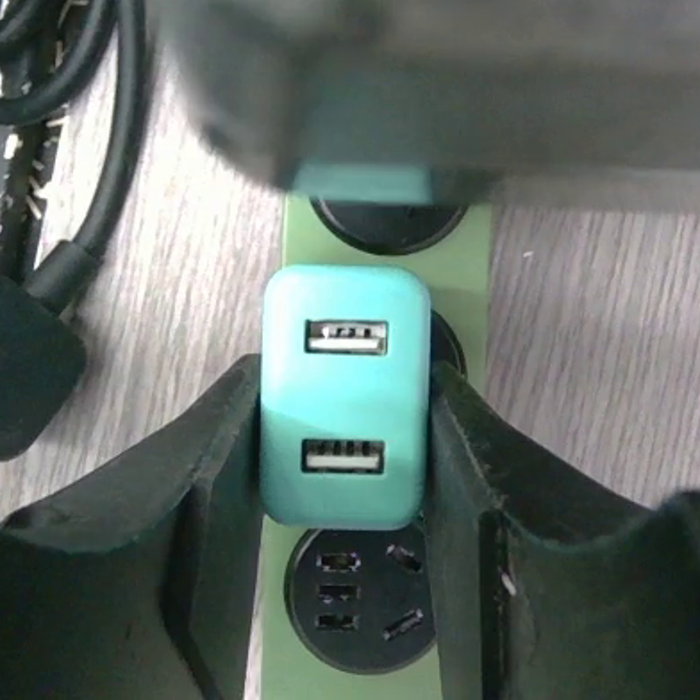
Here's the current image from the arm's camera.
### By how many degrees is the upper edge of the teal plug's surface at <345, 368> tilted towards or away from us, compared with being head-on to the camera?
6 degrees towards us

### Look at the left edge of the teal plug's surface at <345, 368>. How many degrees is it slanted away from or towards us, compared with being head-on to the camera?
2 degrees towards us

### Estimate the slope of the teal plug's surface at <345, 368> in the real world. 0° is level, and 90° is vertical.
4 degrees

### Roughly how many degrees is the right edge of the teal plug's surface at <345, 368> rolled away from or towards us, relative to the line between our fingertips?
2 degrees away from us

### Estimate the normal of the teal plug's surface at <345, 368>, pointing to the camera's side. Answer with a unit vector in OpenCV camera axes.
[0.04, 0.09, -1.00]

